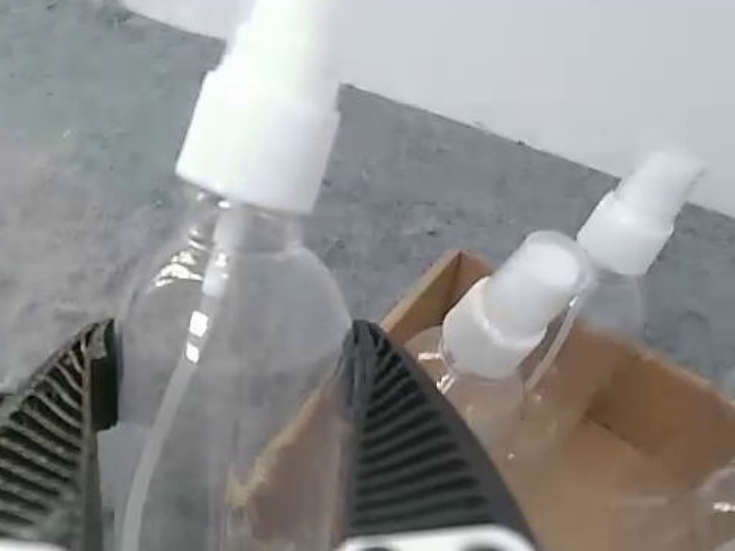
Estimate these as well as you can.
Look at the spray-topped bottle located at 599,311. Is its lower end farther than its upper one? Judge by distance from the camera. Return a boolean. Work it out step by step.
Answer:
Ends: lower 531,471; upper 668,148
Axis, upper to lower (right, down, forward): [-0.09, 0.72, 0.68]
Result: true
